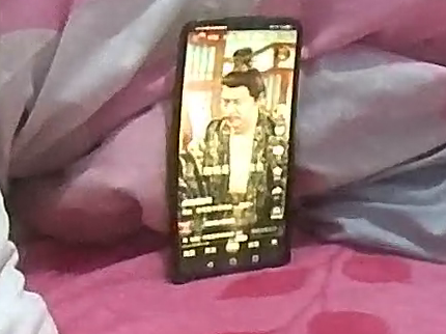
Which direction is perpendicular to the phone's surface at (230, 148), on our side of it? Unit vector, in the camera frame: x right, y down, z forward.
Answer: [0.23, -0.10, -0.97]
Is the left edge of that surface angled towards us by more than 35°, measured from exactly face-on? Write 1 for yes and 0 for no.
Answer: 0
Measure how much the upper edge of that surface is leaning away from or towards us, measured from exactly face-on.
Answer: Away from us by 7°
